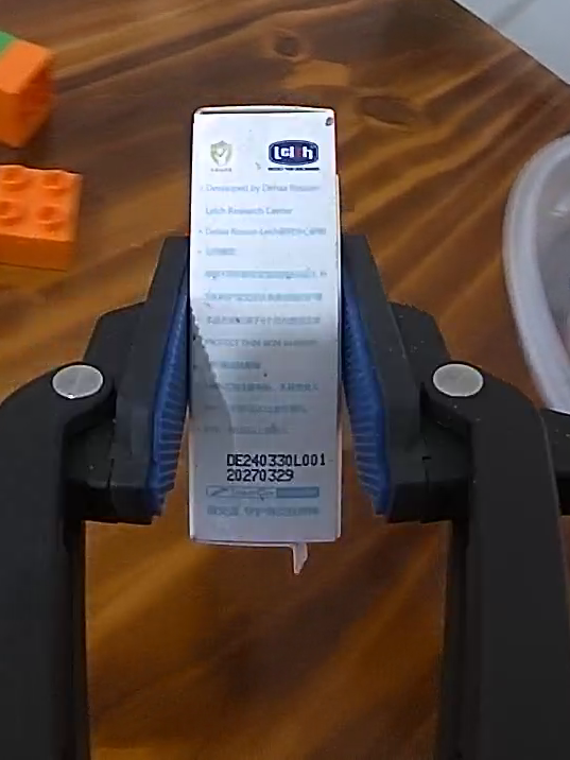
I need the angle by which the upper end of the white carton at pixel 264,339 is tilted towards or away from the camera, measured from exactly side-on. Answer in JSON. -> {"direction": "towards", "degrees": 5}
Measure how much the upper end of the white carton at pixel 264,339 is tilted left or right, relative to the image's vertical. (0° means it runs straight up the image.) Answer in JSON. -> {"direction": "none", "degrees": 0}
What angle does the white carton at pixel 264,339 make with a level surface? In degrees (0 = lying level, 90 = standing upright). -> 31°
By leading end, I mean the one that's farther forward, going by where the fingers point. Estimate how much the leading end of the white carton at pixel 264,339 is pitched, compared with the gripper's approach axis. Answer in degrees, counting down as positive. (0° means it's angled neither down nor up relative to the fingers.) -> -57
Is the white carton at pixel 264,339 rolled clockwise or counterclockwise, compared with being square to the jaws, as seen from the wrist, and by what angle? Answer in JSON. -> {"direction": "none", "degrees": 0}
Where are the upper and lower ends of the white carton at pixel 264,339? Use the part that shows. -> 264,107 and 263,567
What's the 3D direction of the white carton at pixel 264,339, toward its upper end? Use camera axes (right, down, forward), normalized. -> x=0.00, y=-0.99, z=-0.14
